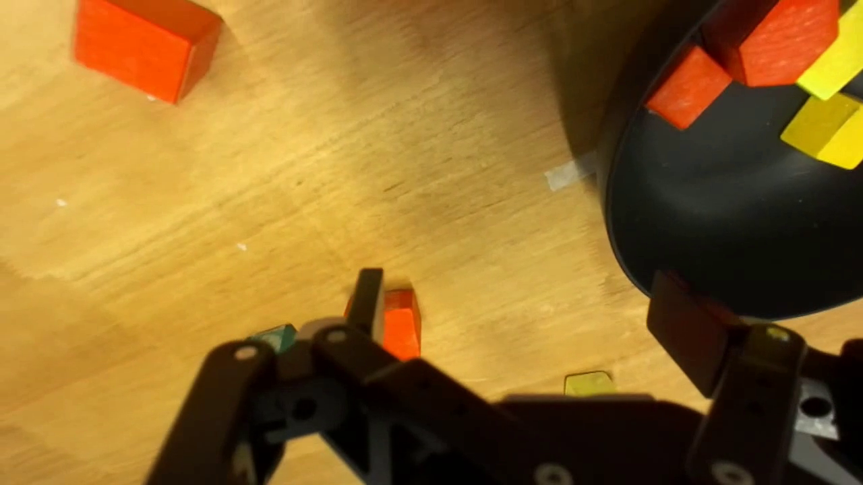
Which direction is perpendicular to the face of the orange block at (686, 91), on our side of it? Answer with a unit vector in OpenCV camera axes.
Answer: x=0.10, y=0.70, z=-0.71
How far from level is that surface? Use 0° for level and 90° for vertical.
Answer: 8°
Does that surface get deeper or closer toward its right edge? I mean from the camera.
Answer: Deeper
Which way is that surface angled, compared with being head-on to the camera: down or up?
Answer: Down
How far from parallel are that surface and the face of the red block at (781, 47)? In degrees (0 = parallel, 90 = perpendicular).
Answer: 3°
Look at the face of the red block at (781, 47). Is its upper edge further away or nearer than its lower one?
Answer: Nearer
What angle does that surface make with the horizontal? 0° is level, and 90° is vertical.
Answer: 7°
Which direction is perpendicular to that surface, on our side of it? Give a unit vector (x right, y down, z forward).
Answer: x=0.05, y=0.69, z=-0.72
